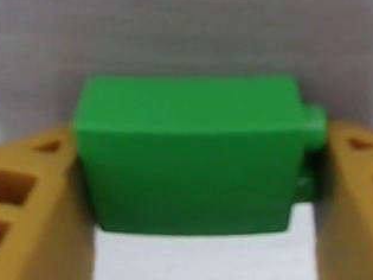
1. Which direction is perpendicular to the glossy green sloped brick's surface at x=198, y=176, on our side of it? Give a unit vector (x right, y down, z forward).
[-0.02, 0.64, -0.77]
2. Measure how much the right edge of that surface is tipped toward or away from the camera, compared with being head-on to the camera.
0°.
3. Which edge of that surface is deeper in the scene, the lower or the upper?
Lower.
